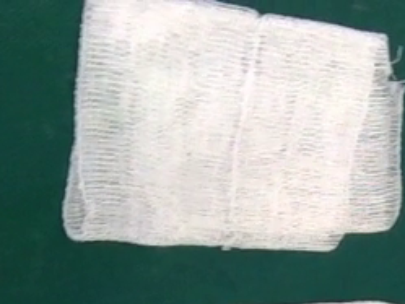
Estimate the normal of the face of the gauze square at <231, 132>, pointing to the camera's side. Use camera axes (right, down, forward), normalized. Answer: x=0.24, y=0.13, z=-0.96
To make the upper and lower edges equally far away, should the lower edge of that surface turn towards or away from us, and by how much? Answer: turn it towards us by 6°
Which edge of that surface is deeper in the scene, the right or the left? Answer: right
